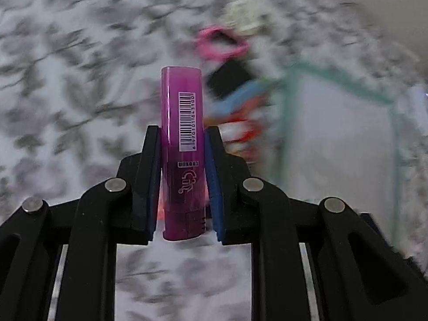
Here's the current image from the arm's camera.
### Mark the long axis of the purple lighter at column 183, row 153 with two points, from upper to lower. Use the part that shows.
column 180, row 66 and column 186, row 240

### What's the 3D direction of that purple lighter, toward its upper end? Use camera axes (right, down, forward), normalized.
x=-0.04, y=-0.99, z=-0.11

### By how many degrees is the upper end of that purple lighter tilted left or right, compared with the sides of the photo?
2° left

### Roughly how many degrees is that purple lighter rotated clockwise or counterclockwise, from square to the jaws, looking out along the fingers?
2° counterclockwise

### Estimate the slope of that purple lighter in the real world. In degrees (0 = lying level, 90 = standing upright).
16°

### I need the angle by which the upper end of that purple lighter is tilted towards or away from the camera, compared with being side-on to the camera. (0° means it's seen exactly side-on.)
5° towards

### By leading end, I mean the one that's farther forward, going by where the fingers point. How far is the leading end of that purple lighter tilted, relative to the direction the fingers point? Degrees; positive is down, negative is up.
-60

